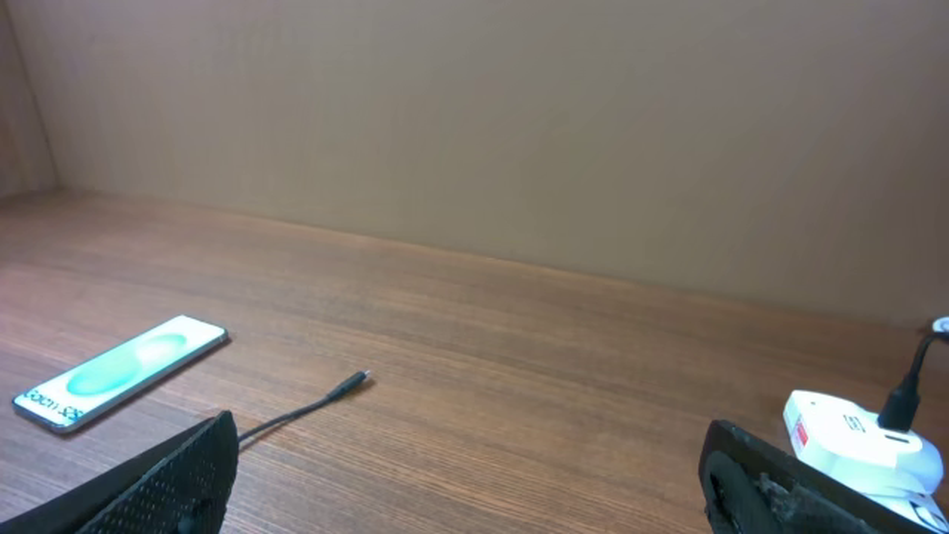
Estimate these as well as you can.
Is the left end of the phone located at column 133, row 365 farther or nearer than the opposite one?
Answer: Nearer.
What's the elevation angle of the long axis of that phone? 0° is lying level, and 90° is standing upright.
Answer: 0°.
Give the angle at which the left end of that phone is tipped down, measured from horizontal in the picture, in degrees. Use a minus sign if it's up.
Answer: 28
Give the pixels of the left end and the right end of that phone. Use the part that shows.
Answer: column 24, row 423 and column 219, row 320
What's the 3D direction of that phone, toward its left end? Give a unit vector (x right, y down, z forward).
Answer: (-0.41, 0.36, -0.84)
